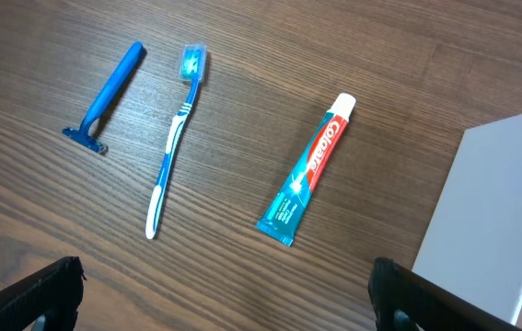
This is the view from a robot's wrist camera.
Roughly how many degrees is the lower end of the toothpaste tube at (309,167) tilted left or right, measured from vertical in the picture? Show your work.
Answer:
Ends: lower (273,237); upper (347,93)
Result: 27° left.
